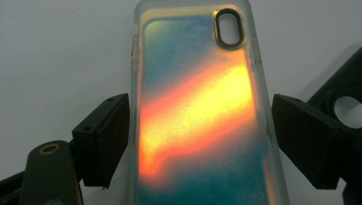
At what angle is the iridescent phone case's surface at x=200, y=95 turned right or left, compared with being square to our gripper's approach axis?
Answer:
Left by 3°
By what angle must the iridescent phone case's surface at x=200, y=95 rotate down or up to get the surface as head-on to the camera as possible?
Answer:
Turn it down by 20°
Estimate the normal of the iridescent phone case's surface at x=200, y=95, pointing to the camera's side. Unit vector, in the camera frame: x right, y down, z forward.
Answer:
x=-0.04, y=-0.30, z=-0.95
